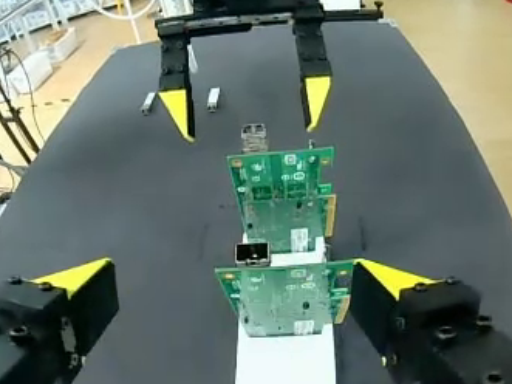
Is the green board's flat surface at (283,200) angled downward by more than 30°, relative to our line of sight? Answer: Yep
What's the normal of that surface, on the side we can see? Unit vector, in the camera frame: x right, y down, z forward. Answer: [0.00, 0.76, -0.65]
